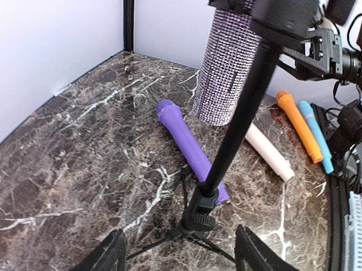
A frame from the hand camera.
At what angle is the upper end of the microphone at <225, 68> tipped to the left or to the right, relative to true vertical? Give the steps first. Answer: Ends: upper <238, 12>; lower <210, 124>
Axis, lower to upper (right, down, forward): [0.13, -0.76, -0.64]
Up: [0.12, -0.68, -0.73]
Result: Left by 1 deg.
